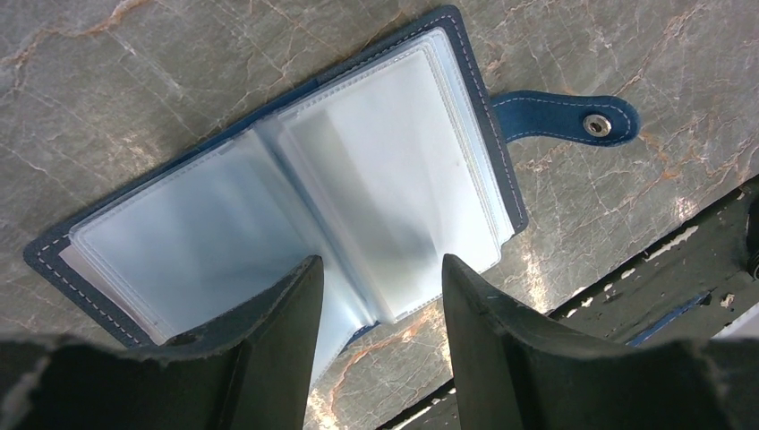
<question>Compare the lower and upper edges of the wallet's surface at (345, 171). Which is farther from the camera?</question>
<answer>lower</answer>
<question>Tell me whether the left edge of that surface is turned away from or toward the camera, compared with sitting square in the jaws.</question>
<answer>toward</answer>
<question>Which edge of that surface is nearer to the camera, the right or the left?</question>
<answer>left</answer>
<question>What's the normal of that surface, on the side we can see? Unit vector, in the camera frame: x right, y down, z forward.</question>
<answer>(0.28, 0.31, -0.91)</answer>
